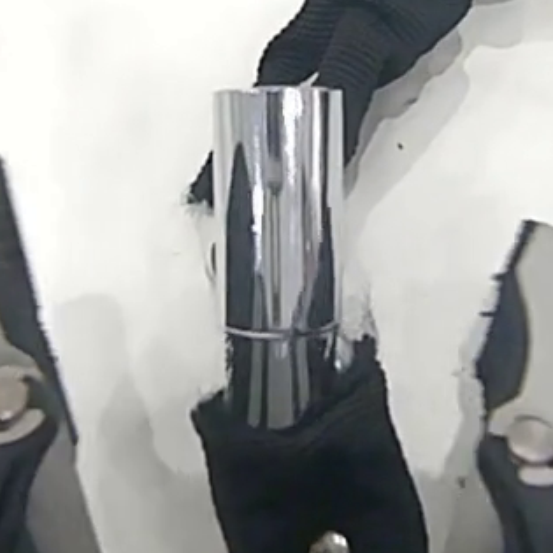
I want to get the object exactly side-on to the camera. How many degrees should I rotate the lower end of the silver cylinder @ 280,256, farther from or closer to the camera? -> Turn it closer to the camera by 4°.
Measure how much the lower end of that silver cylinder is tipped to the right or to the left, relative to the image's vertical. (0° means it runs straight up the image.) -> To the right by 2°.
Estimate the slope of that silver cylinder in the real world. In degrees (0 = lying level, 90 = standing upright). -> 24°.
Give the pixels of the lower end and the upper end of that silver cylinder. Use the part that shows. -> 286,427 and 274,86
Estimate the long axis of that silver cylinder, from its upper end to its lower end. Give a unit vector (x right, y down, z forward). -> x=0.04, y=1.00, z=0.08
